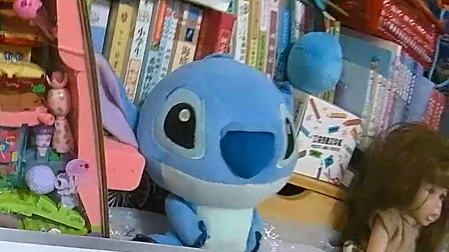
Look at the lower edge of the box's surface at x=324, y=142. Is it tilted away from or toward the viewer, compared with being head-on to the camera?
Away from the viewer.
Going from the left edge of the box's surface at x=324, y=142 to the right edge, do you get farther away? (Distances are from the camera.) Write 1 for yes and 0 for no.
1
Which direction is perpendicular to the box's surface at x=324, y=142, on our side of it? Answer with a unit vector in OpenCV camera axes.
[0.51, 0.29, -0.81]
